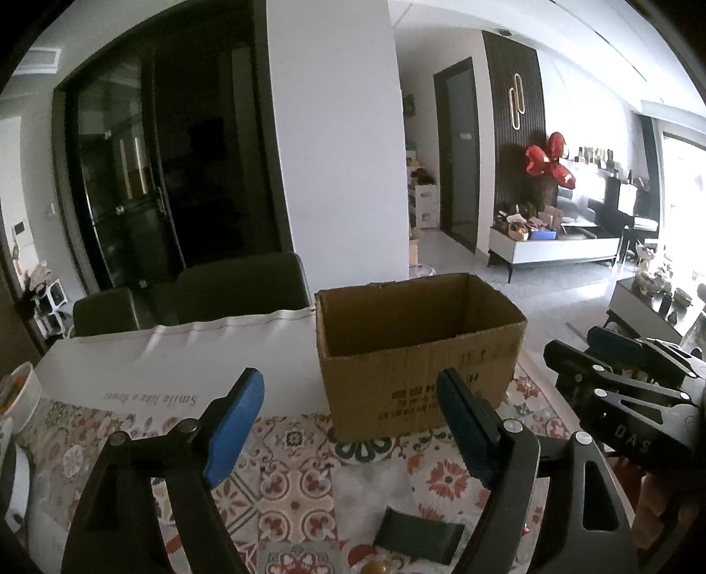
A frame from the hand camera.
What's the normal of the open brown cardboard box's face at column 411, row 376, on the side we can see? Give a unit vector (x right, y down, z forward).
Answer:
x=0.12, y=0.43, z=-0.90
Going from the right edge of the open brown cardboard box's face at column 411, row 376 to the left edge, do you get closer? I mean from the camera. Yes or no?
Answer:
yes
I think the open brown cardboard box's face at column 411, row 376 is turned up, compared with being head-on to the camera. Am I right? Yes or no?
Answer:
no
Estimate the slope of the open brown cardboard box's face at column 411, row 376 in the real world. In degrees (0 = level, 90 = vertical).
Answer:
88°
